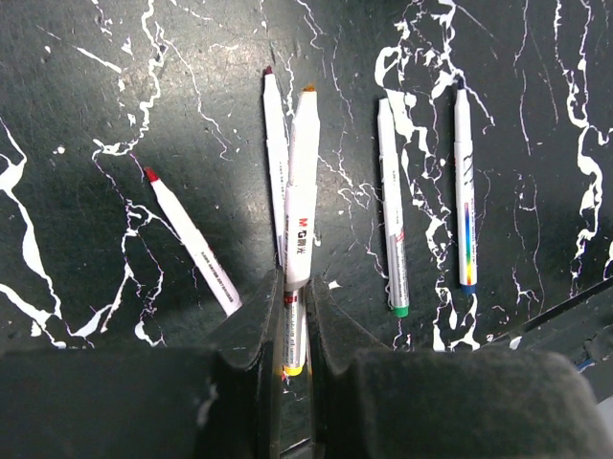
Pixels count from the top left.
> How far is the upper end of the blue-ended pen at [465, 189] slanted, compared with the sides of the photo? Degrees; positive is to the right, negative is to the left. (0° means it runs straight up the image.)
-2
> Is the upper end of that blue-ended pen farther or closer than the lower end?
Closer.
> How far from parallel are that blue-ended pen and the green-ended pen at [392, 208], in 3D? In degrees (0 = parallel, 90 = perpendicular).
1 degree.
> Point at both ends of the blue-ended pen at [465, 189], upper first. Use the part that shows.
[460, 83] and [469, 292]
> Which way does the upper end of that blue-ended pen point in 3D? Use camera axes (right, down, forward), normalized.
x=-0.16, y=-0.95, z=-0.27
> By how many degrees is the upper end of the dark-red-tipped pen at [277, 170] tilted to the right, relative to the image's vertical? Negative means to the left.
-3
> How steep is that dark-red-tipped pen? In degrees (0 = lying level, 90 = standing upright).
1 degree.
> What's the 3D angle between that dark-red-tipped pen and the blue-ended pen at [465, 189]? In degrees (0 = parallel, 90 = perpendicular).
7 degrees.
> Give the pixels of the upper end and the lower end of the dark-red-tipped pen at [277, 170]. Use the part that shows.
[271, 67] and [283, 266]
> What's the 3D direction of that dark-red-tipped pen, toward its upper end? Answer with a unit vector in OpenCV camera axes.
x=-0.04, y=-0.97, z=-0.24
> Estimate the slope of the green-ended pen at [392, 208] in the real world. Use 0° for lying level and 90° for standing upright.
1 degree.
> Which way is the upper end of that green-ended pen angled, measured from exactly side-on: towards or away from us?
Towards.
